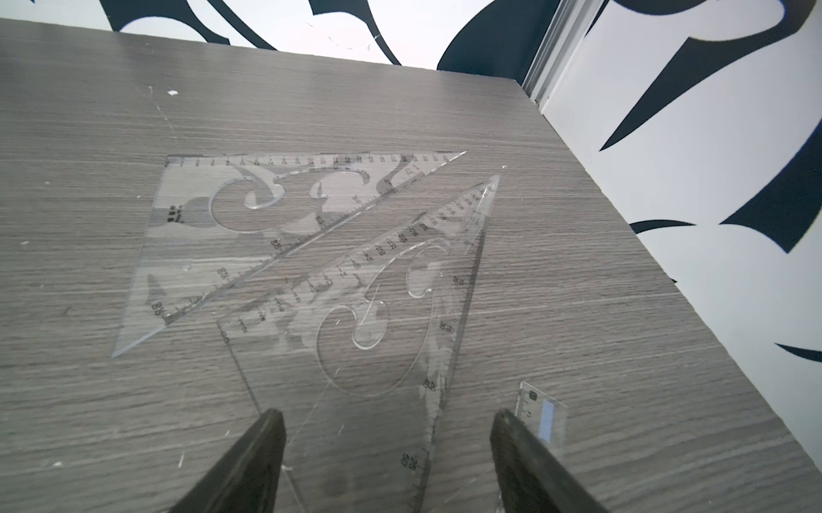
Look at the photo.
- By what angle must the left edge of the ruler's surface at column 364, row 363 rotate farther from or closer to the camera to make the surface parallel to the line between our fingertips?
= Turn it farther from the camera by 9°.
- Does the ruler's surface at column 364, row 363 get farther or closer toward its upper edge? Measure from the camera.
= Farther.
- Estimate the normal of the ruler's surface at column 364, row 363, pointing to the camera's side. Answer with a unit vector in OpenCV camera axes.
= x=0.19, y=-0.61, z=-0.77
